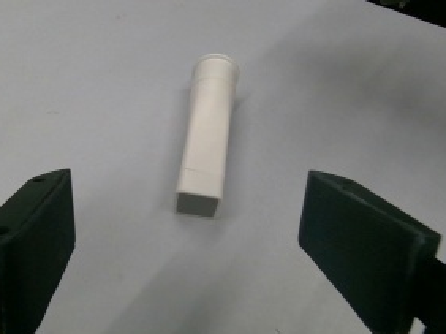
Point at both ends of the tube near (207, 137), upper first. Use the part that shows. (221, 54) and (194, 215)
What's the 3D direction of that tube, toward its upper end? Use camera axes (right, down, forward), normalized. x=0.10, y=-0.81, z=0.58
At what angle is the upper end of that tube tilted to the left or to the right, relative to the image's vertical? 10 degrees right.
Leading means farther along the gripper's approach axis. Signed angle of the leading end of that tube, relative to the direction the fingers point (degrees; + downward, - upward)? -42
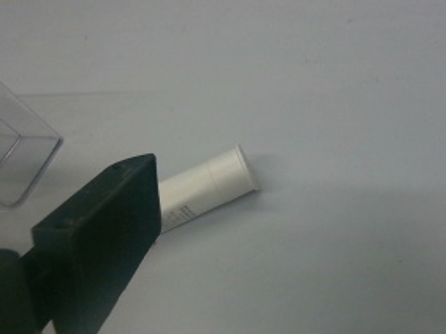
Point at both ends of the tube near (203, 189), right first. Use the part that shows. (250, 167) and (152, 213)
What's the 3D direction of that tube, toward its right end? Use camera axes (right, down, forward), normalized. x=0.89, y=-0.43, z=-0.17
